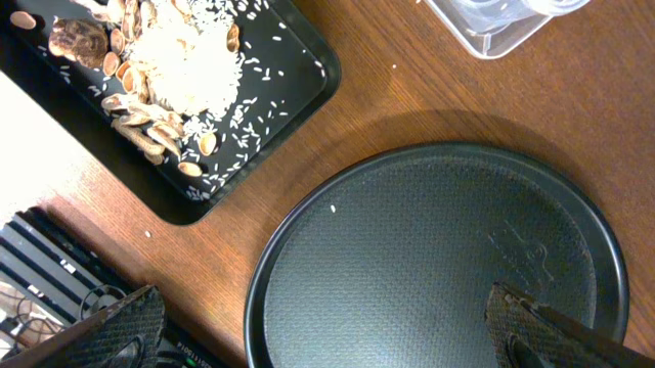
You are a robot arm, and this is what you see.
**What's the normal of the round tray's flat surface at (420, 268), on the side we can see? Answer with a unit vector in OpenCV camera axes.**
x=0.01, y=0.21, z=-0.98

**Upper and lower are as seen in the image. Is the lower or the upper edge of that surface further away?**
the lower edge

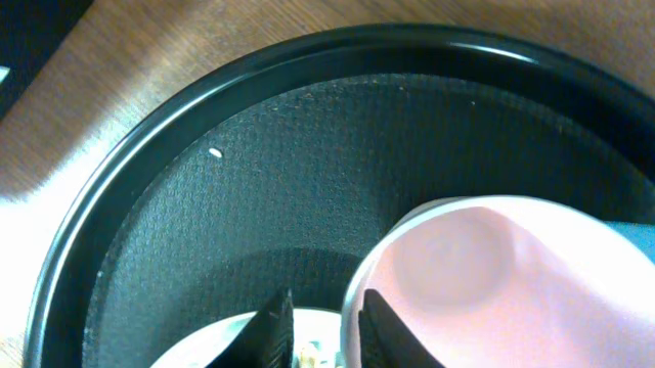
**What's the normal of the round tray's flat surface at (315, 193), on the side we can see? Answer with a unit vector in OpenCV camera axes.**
x=-0.05, y=0.09, z=-1.00

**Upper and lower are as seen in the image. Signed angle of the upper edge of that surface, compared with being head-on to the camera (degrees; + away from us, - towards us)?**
-7

